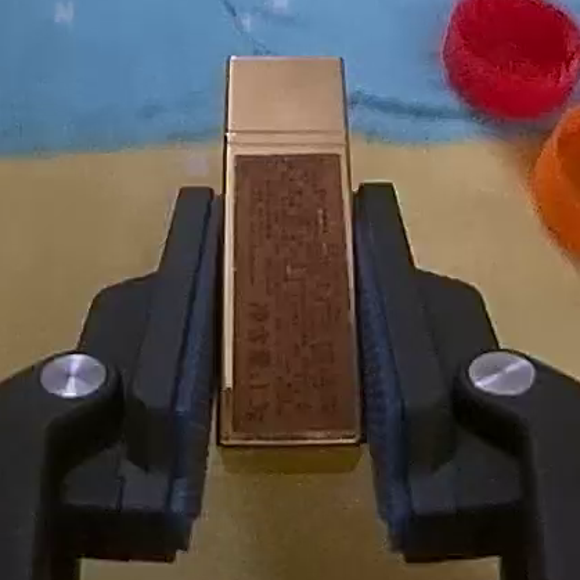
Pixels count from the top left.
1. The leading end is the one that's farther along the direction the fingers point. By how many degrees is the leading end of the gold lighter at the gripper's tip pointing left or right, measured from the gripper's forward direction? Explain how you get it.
Ends: upper (285, 56); lower (292, 453)
Axis, lower to upper (right, down, forward): [-0.02, -0.94, 0.34]
Fingers: [-0.01, -0.58, 0.81]
Result: Left by 1°
